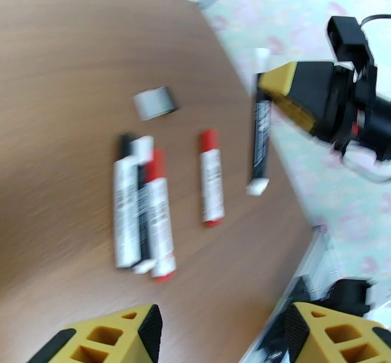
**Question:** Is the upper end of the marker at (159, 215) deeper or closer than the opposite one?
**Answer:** Deeper.

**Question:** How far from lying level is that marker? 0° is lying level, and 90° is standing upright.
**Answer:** 0°.

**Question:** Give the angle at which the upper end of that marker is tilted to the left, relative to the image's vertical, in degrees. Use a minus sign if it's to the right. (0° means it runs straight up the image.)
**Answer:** 6

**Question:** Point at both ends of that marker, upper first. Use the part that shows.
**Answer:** (154, 148) and (167, 281)

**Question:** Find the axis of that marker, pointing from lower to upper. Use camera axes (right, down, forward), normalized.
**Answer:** (-0.12, -0.93, 0.34)

